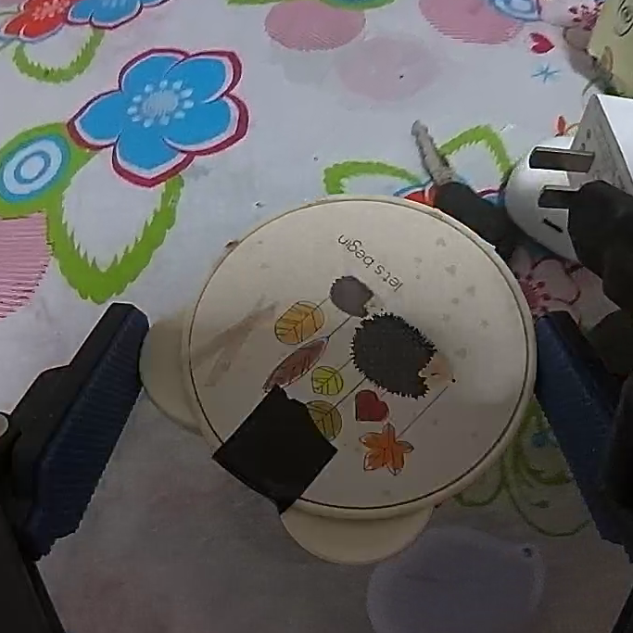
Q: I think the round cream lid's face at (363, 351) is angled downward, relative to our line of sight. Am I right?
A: no
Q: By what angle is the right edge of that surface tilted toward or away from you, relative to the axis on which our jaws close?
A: 0 degrees
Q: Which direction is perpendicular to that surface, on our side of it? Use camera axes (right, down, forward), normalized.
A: x=-0.01, y=-0.41, z=-0.91
